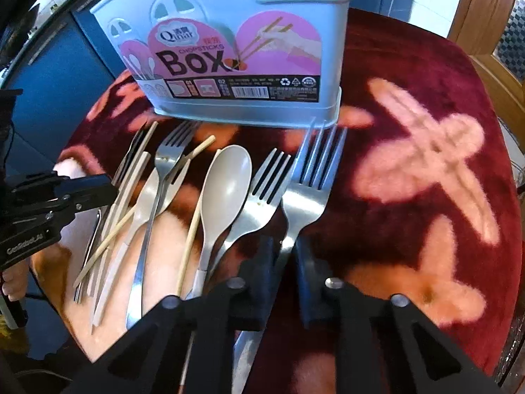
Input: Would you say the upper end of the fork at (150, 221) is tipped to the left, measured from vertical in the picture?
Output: no
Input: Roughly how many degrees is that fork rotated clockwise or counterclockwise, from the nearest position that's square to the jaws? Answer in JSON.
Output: {"direction": "CW", "degrees": 14}
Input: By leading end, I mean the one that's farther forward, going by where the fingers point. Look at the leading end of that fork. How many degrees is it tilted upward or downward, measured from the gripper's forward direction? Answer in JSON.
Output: {"direction": "up", "degrees": 60}
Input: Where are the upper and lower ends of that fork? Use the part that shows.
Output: (186, 116) and (134, 331)
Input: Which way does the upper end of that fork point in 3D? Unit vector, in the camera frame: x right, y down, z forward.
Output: x=0.23, y=-0.95, z=0.19
